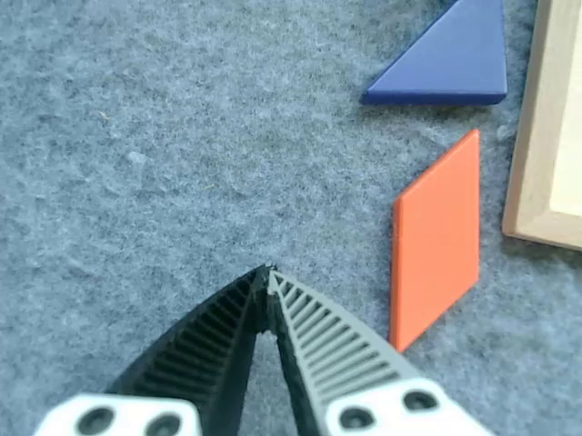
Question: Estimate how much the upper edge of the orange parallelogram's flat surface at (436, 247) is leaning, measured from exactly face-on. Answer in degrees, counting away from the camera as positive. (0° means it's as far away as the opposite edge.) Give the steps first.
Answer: Normal (right, down, forward): (0.03, -0.07, -1.00)
Result: 0

